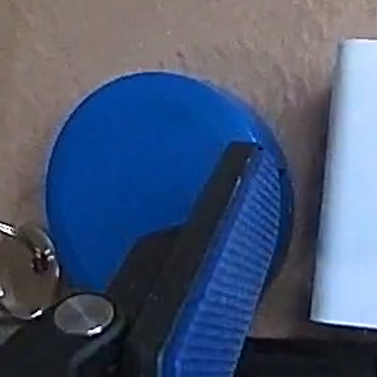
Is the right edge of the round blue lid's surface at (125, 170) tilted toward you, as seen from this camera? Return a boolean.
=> True
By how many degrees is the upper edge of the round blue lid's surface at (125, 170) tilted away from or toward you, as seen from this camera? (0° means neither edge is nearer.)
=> 0 deg.
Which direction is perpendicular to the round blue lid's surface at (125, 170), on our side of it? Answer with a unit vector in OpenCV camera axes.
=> [-0.44, 0.03, -0.90]
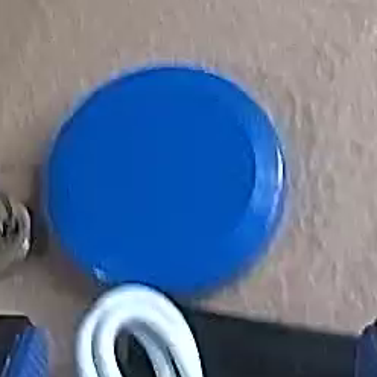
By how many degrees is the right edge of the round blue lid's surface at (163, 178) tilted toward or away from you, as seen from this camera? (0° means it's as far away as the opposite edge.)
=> 11 deg toward.
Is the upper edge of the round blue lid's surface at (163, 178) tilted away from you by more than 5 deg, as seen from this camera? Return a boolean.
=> True
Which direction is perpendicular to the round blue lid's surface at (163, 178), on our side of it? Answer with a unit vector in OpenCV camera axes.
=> [-0.16, -0.28, -0.95]
